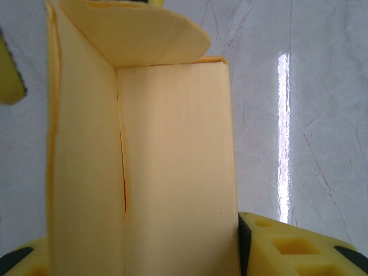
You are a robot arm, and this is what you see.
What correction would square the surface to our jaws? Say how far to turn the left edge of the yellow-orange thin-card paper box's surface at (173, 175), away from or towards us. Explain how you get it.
Normal (right, down, forward): (0.07, -0.03, -1.00)
Line between the fingertips: (1.00, -0.01, 0.01)
Result: Turn it away from us by 3°
